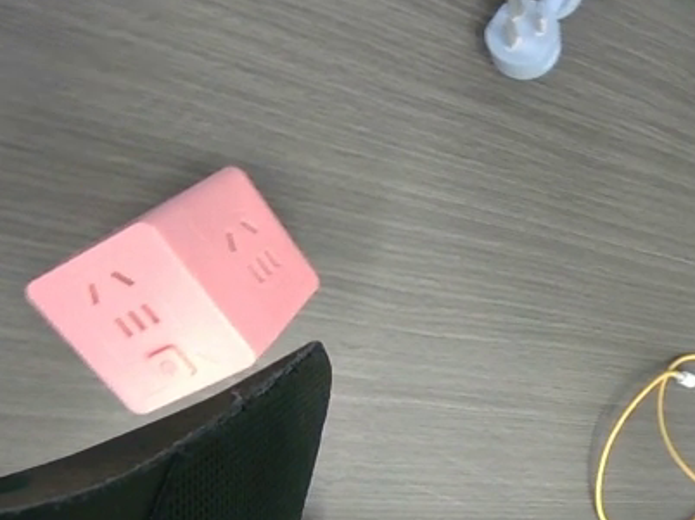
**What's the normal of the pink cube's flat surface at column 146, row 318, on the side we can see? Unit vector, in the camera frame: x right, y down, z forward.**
x=-0.30, y=0.36, z=-0.88

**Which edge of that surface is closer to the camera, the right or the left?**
The right edge.

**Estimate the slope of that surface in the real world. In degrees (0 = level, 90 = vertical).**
35°.

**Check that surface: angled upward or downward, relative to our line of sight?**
Downward.

